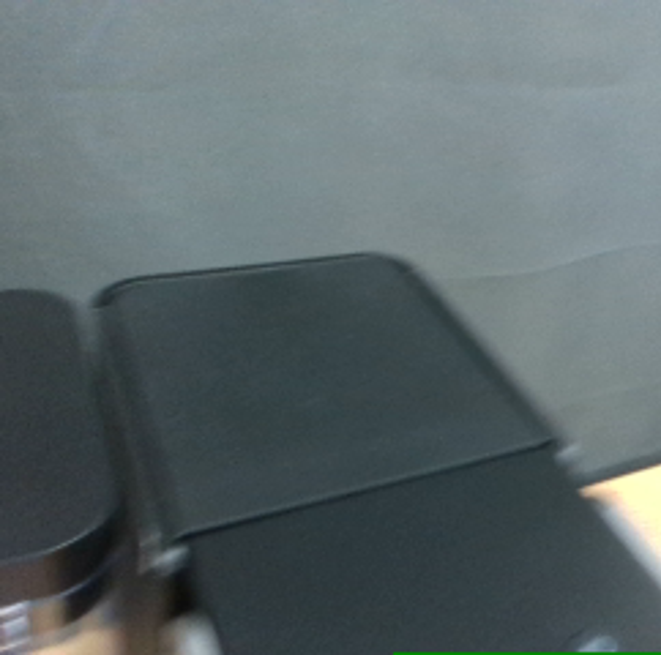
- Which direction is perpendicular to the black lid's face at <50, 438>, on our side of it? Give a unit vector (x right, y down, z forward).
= [0.08, -0.83, -0.56]
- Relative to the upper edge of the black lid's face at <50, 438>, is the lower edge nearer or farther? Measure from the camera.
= nearer
